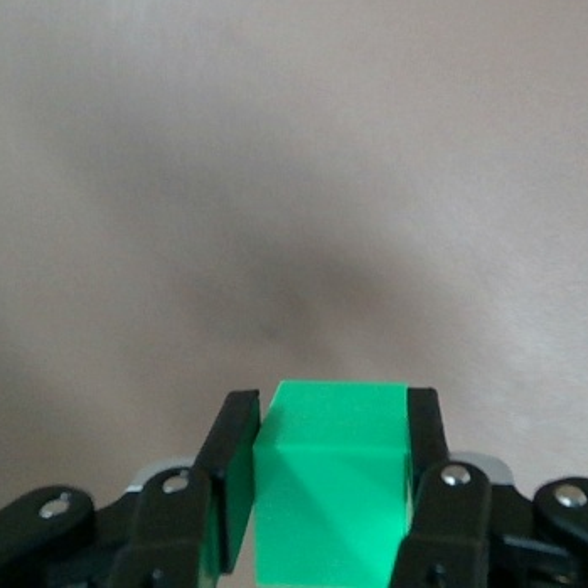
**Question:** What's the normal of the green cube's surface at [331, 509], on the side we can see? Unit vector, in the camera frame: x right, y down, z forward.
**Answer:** x=-0.21, y=0.28, z=-0.94

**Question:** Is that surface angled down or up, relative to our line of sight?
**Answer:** Down

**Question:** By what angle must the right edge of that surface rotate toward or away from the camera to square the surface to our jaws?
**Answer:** Turn it 6° away from the camera

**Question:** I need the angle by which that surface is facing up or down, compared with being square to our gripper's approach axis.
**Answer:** 0°

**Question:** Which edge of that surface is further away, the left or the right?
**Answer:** Left

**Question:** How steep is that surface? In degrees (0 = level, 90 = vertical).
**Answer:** 14°

